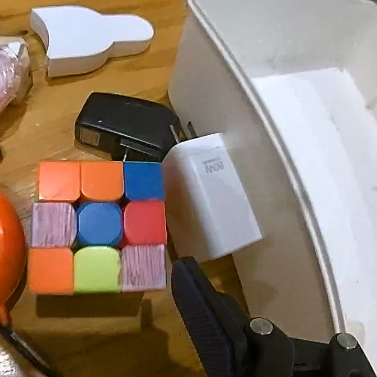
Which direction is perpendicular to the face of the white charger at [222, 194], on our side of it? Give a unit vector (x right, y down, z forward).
(0.29, -0.28, -0.91)
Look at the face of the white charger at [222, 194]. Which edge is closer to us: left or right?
the left edge
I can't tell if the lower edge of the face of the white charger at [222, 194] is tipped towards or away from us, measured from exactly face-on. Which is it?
towards us
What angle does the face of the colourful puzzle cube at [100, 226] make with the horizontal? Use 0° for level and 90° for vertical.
0°
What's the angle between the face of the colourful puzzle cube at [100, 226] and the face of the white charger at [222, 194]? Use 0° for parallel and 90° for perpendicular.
4°
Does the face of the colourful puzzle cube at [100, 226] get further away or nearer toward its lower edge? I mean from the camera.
nearer
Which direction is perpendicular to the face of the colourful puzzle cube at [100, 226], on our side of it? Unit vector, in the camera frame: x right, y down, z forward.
(0.34, -0.32, -0.88)
